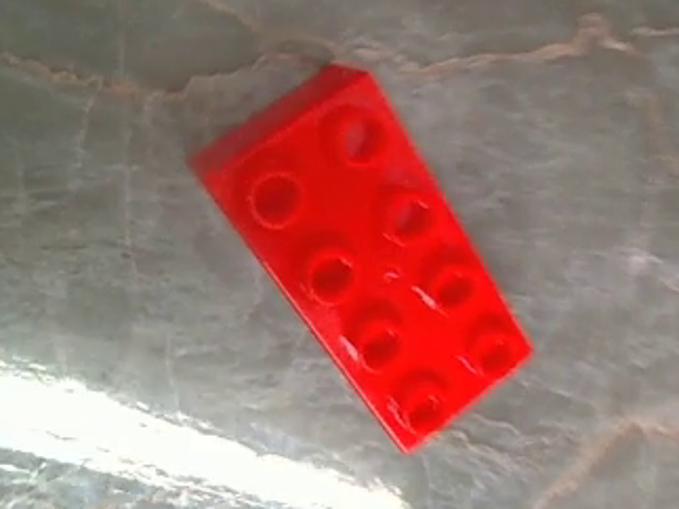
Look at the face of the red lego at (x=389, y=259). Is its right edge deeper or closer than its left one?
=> Deeper.
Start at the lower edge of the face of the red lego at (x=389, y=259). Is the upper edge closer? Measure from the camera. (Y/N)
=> Y
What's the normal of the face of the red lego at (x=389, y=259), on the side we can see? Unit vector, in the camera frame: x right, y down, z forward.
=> [0.29, 0.25, -0.92]
